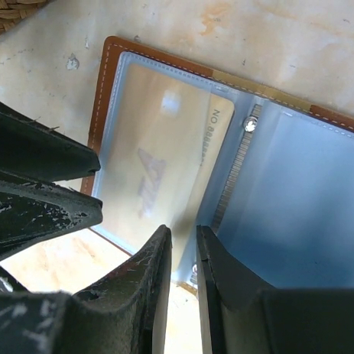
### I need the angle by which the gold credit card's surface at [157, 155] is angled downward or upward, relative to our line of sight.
down by 7°

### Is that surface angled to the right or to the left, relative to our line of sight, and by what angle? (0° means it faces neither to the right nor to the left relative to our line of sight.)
left by 35°

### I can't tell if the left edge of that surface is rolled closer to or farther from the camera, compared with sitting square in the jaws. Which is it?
farther

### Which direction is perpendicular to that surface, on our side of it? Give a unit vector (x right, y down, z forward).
x=-0.53, y=0.15, z=-0.83

